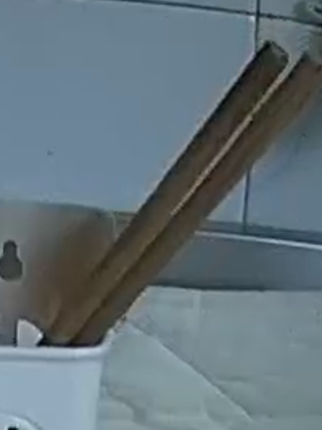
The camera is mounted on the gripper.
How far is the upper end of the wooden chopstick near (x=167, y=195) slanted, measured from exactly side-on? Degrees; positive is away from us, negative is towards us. -21
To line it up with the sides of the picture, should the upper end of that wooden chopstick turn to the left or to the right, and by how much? Turn it to the left by 38 deg
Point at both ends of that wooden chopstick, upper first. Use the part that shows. (x=281, y=48) and (x=51, y=344)
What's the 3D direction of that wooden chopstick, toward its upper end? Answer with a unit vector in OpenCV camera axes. (0.58, -0.73, -0.36)
